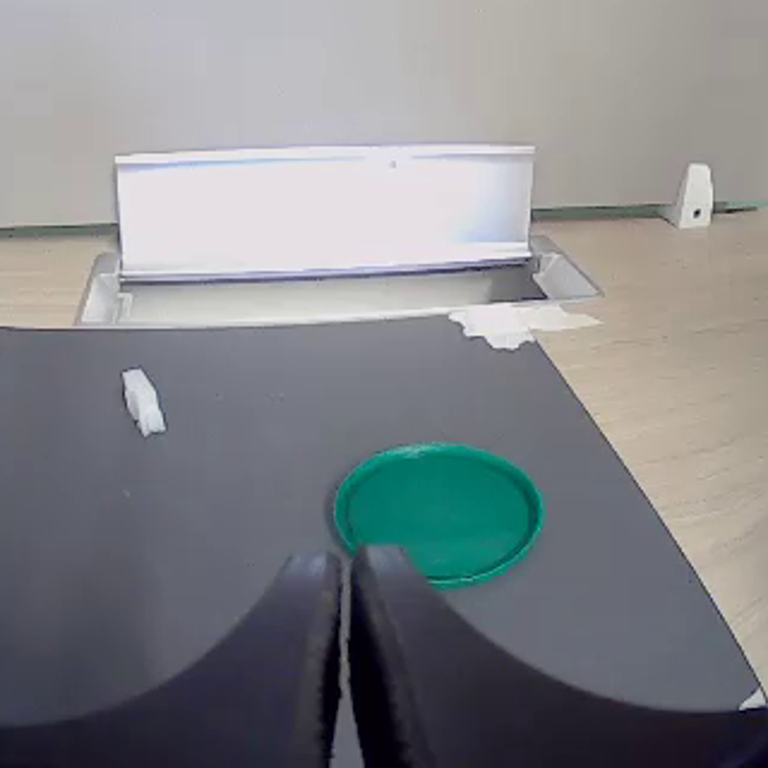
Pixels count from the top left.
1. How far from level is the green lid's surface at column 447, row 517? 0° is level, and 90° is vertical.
2°
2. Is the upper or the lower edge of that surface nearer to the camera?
lower
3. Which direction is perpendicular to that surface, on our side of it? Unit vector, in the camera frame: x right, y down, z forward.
(0.04, -0.79, -0.61)
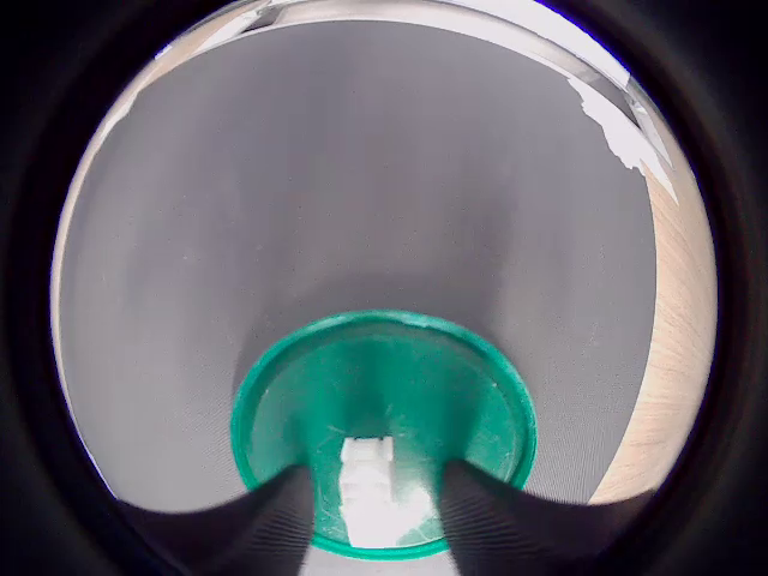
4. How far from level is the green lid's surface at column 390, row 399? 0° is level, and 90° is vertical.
1°
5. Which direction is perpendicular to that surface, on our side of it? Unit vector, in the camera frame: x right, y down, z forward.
(-0.02, -0.07, -1.00)
